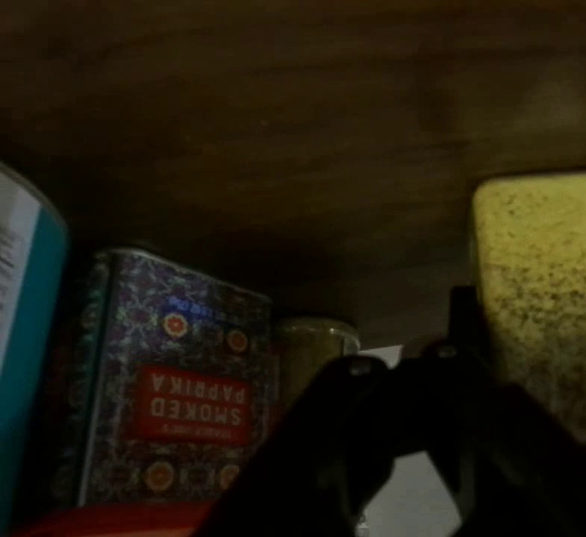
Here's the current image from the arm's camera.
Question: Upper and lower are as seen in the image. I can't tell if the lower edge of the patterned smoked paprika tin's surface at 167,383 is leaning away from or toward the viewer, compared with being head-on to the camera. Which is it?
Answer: toward

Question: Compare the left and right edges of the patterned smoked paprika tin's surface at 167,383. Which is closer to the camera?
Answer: the left edge

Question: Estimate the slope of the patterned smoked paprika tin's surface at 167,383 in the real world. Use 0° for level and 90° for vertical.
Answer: 89 degrees

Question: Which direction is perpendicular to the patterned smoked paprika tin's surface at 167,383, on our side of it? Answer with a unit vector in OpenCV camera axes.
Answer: (0.71, -0.33, -0.62)

